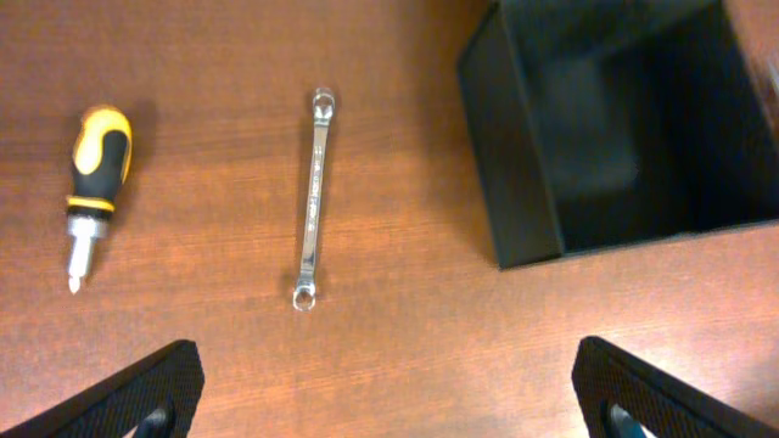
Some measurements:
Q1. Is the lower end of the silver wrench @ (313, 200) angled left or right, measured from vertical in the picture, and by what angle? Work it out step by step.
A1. Ends: lower (303, 311); upper (324, 88)
Result: 5 deg left

